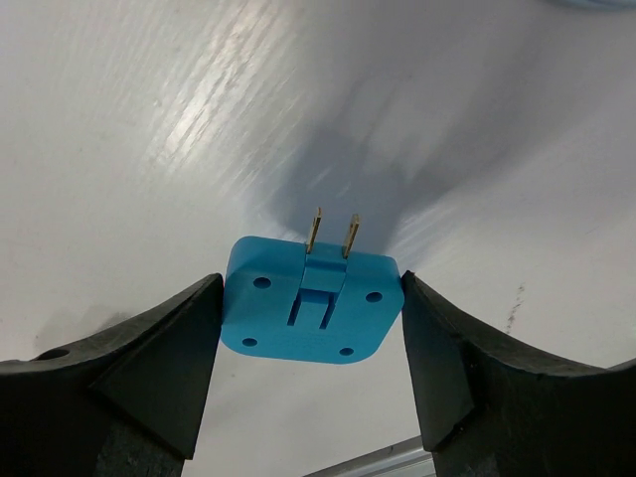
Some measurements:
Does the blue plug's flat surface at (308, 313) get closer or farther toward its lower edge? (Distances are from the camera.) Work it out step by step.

Normal (right, down, forward): (0.01, 0.64, -0.77)
Result: farther

